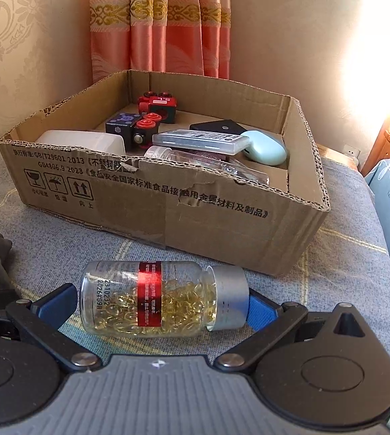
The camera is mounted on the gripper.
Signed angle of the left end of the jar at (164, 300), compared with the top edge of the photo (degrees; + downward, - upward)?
-1

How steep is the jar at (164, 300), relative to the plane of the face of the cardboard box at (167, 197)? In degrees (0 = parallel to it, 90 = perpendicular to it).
21°

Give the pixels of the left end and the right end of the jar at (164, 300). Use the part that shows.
(79, 297) and (248, 298)

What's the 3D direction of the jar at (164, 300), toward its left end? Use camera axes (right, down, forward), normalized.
x=-0.98, y=-0.03, z=-0.19

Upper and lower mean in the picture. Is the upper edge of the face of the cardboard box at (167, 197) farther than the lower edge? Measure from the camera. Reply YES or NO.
NO

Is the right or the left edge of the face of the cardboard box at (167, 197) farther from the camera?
left

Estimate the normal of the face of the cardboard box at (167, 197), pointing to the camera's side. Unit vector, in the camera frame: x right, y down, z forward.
x=-0.25, y=0.67, z=-0.70

